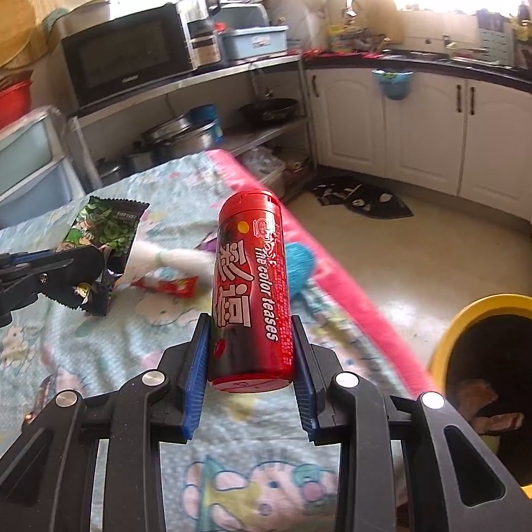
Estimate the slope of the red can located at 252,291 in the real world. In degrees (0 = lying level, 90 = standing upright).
13 degrees
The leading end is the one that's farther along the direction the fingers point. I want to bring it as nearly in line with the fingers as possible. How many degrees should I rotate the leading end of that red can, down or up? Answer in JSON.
{"turn": "down", "degrees": 37}
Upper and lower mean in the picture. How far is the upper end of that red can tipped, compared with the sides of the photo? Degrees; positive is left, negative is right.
0
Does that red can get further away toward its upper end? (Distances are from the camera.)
yes
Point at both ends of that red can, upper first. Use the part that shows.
252,189 and 252,393
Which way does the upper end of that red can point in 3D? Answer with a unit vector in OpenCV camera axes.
(-0.03, -0.82, 0.58)
